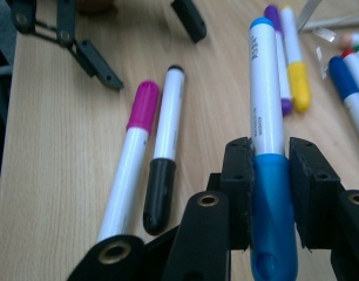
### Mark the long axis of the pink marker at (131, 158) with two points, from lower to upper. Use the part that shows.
(111, 242) and (150, 80)

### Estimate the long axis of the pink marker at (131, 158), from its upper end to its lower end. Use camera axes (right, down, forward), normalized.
x=-0.13, y=0.88, z=-0.45

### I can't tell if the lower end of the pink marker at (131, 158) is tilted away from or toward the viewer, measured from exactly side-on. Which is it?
toward the viewer

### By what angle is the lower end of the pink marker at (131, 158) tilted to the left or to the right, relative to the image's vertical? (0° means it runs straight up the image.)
to the left by 14 deg

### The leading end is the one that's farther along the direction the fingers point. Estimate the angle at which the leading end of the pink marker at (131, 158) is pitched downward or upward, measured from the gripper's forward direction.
upward by 45 deg

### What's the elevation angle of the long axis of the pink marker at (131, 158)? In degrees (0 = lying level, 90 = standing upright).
2 deg

